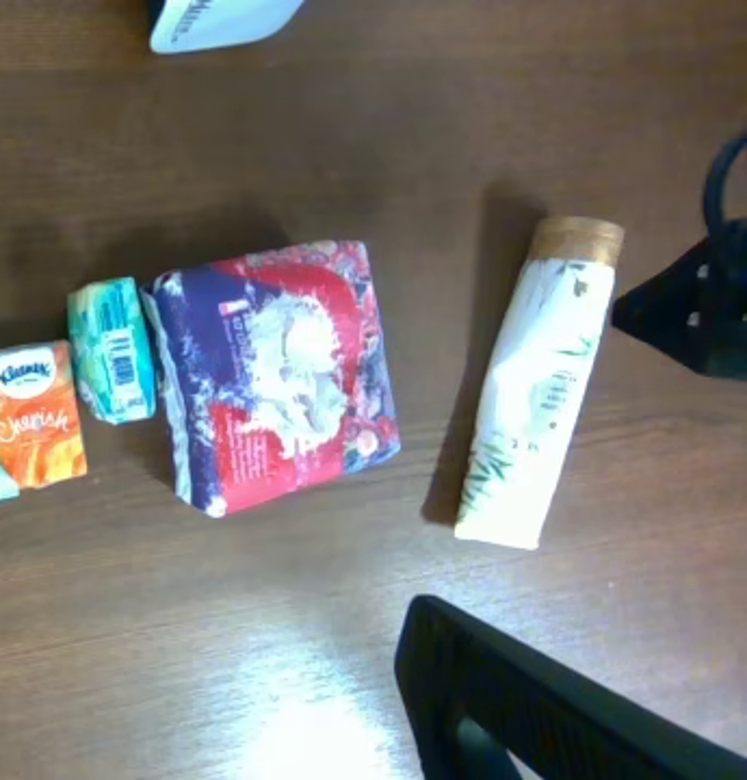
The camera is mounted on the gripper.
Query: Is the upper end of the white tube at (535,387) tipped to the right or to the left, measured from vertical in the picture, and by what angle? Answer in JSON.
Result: {"direction": "right", "degrees": 14}
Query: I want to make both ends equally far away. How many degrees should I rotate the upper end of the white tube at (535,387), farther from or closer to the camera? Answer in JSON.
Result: {"turn": "closer", "degrees": 3}
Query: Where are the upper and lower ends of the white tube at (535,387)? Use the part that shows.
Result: (578,218) and (494,548)
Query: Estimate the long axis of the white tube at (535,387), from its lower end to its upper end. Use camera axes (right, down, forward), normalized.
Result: (0.21, -0.98, 0.00)
